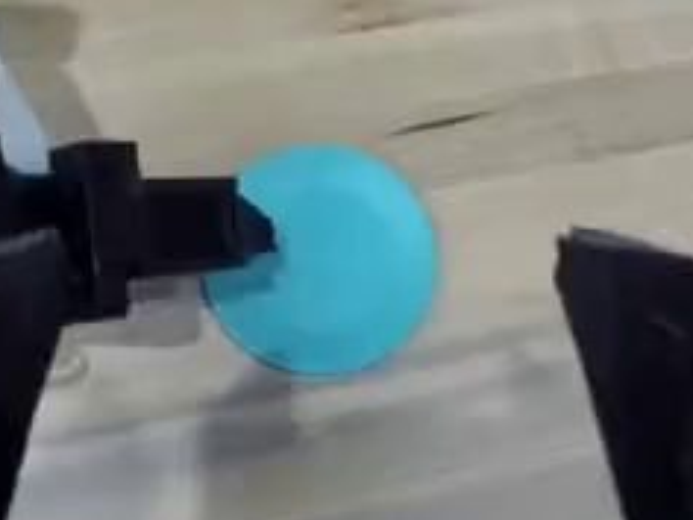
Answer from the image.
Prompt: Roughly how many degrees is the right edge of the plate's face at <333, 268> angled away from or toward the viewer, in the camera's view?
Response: Away by 5 degrees

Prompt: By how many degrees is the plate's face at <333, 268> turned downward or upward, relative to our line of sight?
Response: Up by 12 degrees

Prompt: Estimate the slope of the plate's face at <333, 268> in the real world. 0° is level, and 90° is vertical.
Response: 1 degree

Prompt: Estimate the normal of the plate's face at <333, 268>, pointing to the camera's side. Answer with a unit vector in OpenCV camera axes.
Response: x=0.09, y=-0.22, z=-0.97

